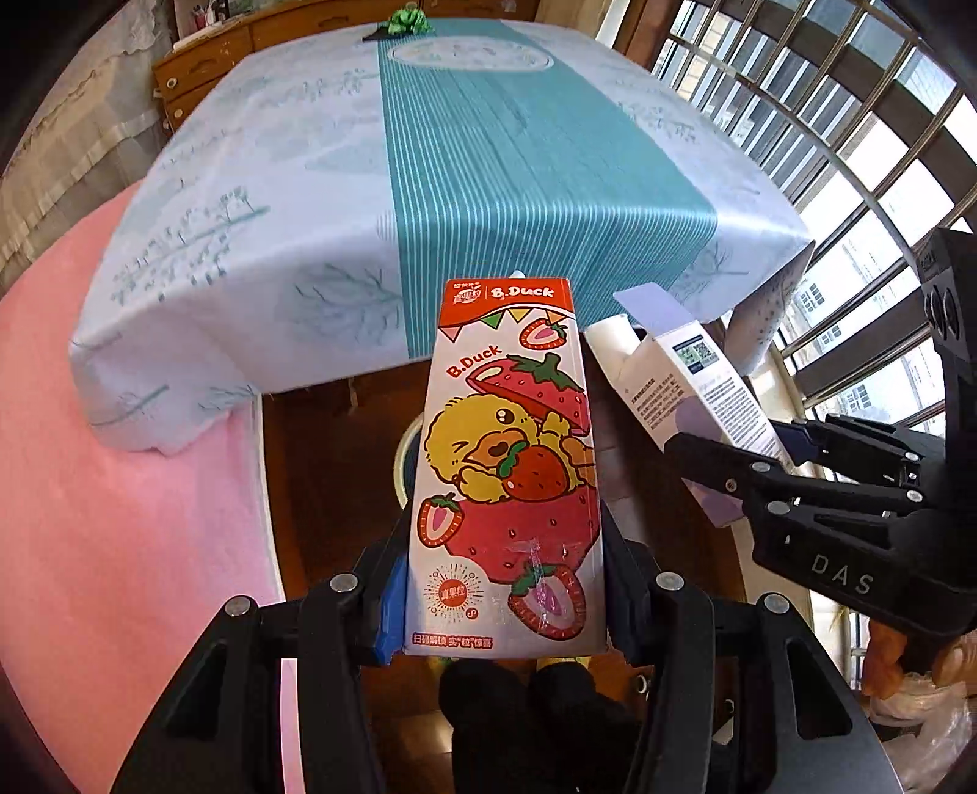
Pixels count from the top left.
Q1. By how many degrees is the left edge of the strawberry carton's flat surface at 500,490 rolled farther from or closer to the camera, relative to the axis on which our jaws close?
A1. 3° farther

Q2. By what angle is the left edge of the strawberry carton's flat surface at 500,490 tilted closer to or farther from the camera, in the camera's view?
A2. 2° farther

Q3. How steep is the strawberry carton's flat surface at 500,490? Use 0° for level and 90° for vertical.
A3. 14°

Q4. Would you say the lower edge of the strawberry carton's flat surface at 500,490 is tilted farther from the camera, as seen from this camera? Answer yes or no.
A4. No

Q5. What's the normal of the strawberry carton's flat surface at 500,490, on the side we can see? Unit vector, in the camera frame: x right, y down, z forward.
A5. x=-0.07, y=-0.56, z=-0.83

